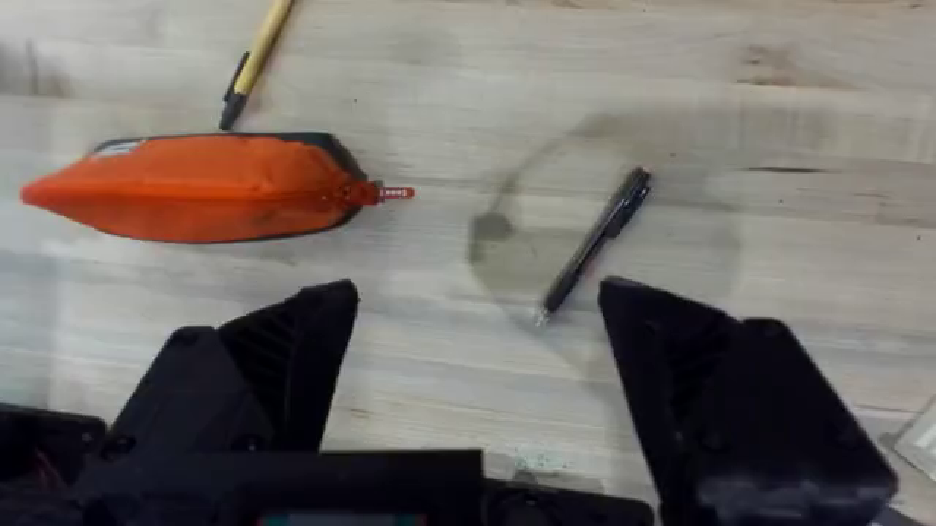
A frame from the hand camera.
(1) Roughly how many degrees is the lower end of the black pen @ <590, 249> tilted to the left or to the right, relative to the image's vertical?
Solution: 37 degrees left
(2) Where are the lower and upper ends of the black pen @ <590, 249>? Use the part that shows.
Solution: <534, 323> and <648, 172>
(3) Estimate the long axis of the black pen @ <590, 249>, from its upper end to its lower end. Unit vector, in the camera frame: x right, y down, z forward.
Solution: (-0.54, 0.80, 0.27)
